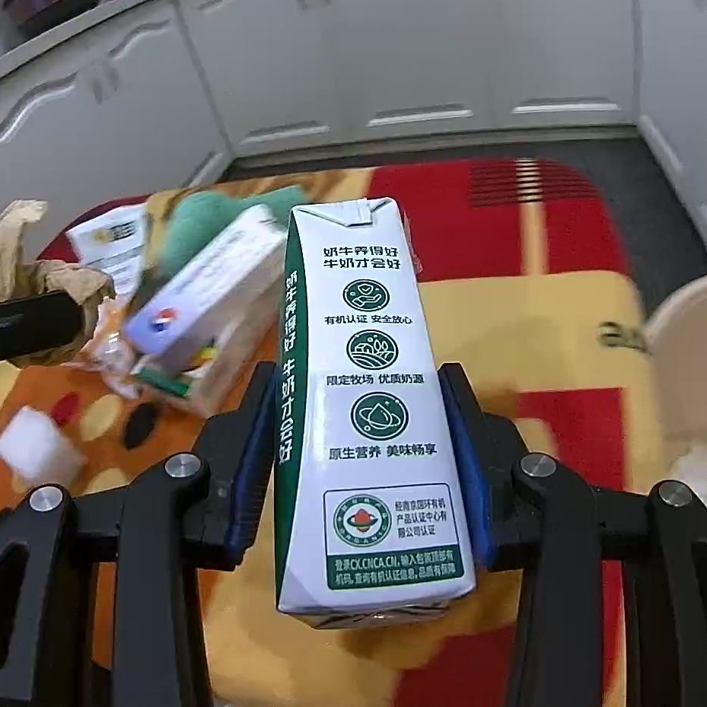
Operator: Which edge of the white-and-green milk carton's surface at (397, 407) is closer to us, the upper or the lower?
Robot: The lower edge.
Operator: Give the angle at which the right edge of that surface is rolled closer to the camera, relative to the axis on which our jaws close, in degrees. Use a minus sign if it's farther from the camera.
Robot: -2
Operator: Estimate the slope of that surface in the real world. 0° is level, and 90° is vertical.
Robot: 16°.
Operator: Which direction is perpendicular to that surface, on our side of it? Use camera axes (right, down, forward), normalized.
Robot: [0.04, -0.60, -0.80]
